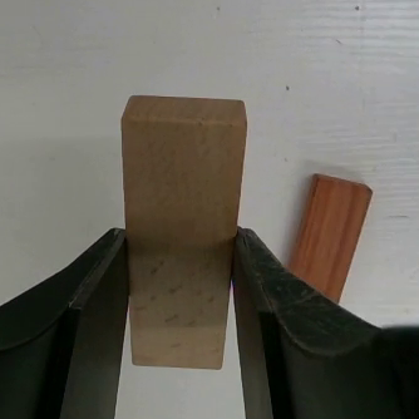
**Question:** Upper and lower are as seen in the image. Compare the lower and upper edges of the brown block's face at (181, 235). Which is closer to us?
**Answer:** Upper.

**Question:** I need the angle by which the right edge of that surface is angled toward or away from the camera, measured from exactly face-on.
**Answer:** 4 degrees toward.

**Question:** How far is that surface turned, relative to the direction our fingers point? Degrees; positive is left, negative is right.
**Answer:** 2

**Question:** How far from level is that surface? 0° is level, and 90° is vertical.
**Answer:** 16 degrees.

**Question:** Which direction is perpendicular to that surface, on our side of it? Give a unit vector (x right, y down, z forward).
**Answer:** [-0.01, 0.49, -0.87]

